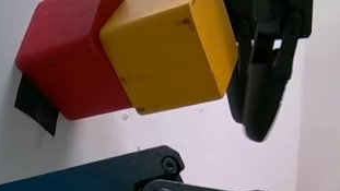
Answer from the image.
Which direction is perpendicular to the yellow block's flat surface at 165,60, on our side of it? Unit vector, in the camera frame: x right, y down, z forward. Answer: x=-0.21, y=0.60, z=-0.77
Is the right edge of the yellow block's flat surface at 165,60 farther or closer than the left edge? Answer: closer
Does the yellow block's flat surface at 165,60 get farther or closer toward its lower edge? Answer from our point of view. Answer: farther
